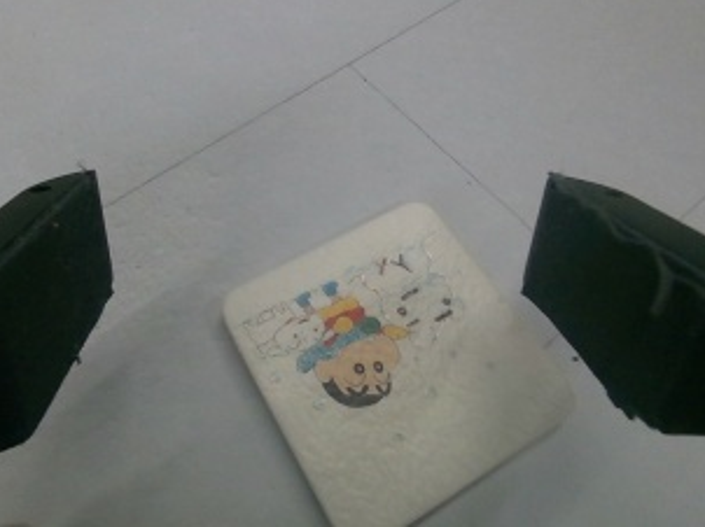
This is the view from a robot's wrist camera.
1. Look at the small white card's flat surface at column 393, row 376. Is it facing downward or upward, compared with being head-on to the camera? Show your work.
Normal (right, down, forward): [0.14, -0.41, -0.90]
Result: upward
